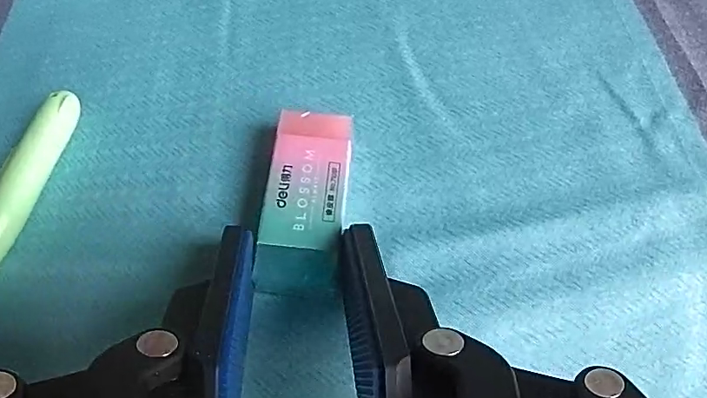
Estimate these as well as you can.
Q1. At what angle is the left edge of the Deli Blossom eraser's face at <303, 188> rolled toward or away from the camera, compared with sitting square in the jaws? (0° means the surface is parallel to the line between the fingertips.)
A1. 0°.

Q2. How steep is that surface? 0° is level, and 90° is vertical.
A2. 8°.

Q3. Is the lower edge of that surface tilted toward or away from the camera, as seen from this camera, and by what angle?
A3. 32° toward the camera.

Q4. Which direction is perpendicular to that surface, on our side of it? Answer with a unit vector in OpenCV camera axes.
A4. (0.10, -0.51, -0.86)

